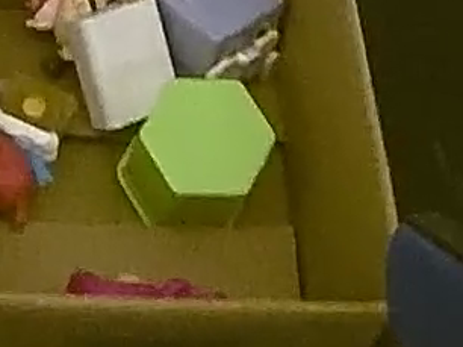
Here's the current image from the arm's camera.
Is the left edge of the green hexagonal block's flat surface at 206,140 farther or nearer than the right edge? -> nearer
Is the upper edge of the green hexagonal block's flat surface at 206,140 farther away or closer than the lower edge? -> farther away
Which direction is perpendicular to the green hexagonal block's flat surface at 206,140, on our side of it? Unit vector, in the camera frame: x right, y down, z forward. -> [0.19, -0.28, -0.94]
